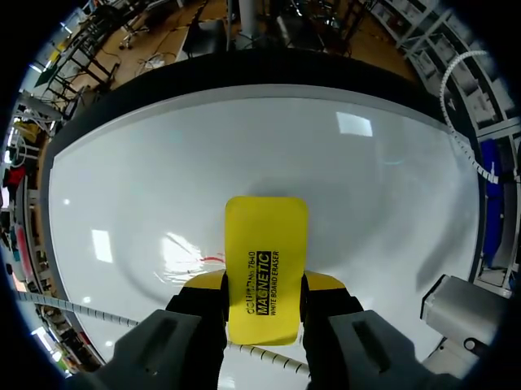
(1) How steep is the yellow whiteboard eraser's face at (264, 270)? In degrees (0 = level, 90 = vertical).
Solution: 4°.
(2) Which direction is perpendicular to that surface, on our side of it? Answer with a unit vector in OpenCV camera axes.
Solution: [-0.01, -0.11, -0.99]
